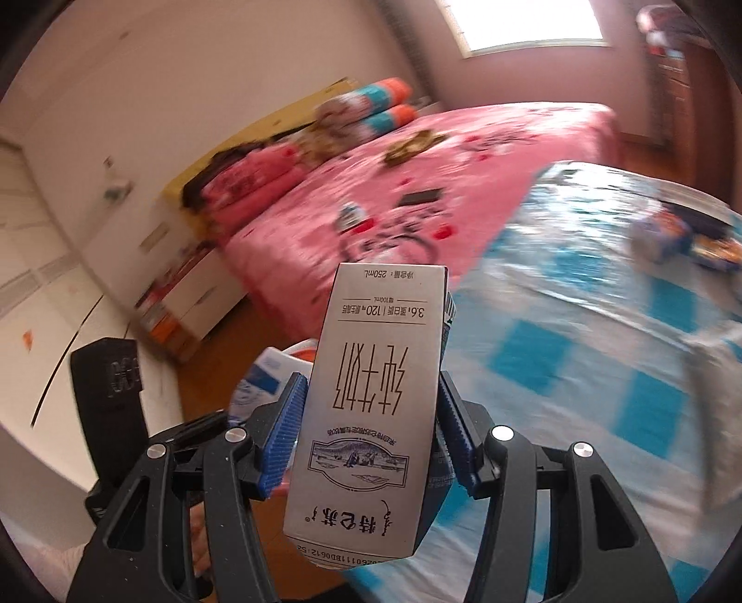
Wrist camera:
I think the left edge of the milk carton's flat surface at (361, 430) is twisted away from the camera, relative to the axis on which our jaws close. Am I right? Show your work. Normal (right, down, forward): [-0.19, -0.48, -0.86]
Line between the fingertips: [1.00, 0.00, -0.01]
Result: yes
